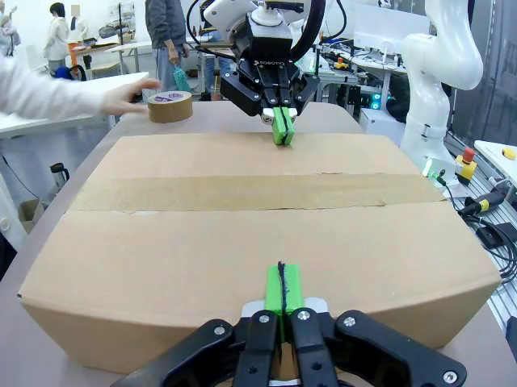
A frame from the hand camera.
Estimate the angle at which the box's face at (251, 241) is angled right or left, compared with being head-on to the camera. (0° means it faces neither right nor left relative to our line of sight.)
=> 1 deg right
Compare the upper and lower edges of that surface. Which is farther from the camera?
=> upper
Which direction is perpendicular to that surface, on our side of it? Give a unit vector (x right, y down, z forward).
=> (0.03, -0.81, -0.59)
